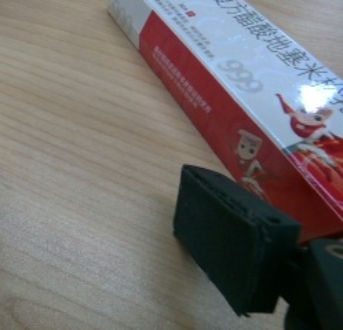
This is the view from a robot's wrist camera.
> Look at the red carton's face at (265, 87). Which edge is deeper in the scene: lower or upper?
Upper
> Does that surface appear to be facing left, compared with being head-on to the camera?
No
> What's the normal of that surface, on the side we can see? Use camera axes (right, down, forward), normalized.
[0.27, -0.49, -0.83]
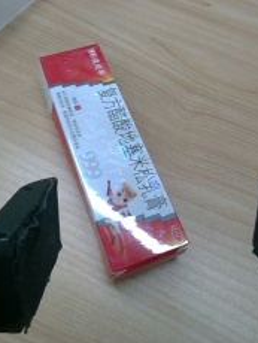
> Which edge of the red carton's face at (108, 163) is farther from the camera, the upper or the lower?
Upper
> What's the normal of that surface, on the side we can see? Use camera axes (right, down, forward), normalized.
[0.01, -0.42, -0.91]
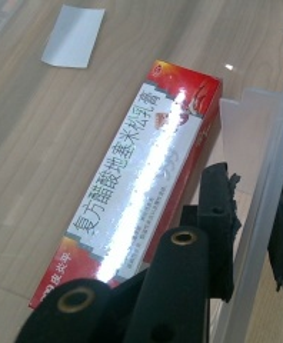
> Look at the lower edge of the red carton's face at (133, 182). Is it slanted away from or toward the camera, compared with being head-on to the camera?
Toward
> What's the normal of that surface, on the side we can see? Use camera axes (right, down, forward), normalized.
[-0.23, -0.28, -0.93]
